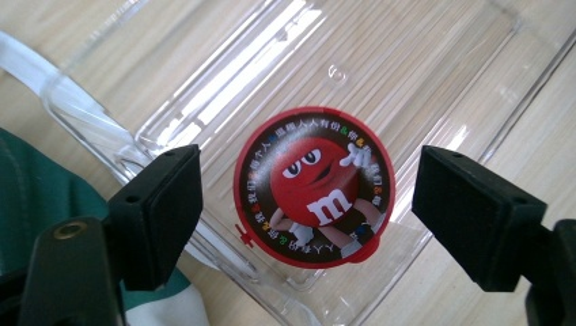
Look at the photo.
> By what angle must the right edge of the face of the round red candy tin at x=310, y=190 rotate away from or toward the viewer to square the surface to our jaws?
Turn it toward the viewer by 1°.
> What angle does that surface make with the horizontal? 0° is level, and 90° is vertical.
1°.
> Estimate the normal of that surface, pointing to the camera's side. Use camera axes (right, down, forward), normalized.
(0.02, -0.12, -0.99)
